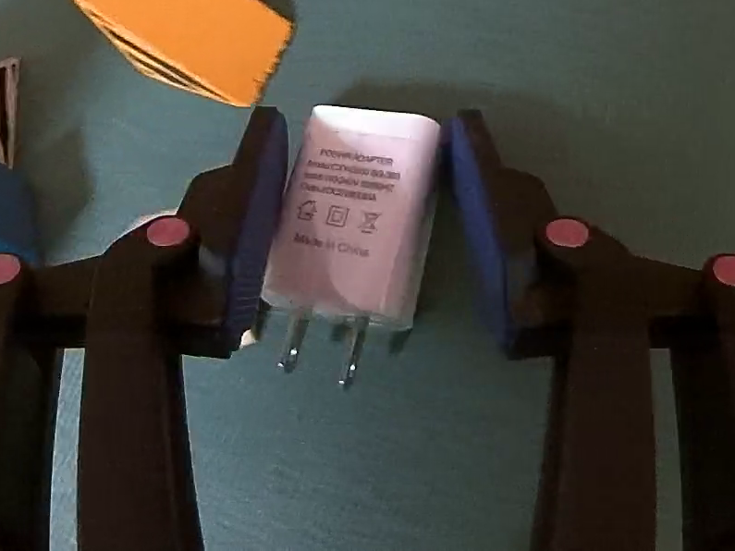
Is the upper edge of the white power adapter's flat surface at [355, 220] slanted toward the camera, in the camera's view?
no
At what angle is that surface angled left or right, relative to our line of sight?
10° left
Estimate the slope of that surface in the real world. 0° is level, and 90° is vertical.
8°
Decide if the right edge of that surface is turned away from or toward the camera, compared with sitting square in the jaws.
toward
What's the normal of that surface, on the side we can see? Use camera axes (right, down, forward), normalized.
[-0.16, -0.08, -0.98]
